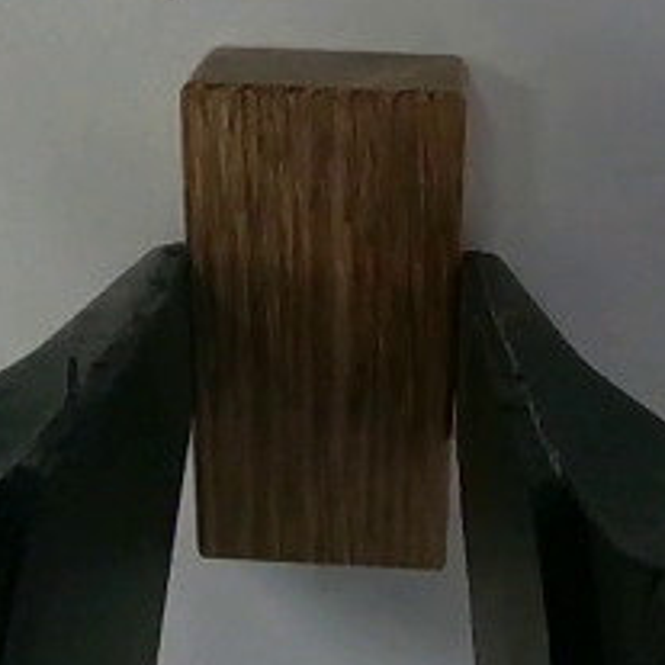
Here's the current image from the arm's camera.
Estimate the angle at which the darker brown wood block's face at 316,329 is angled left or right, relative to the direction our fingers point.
left by 4°
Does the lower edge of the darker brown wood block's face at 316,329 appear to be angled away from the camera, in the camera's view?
yep
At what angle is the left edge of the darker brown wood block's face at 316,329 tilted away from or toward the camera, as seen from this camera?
away by 7°
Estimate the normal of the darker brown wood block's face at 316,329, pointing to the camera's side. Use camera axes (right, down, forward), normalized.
(-0.10, 0.47, -0.88)
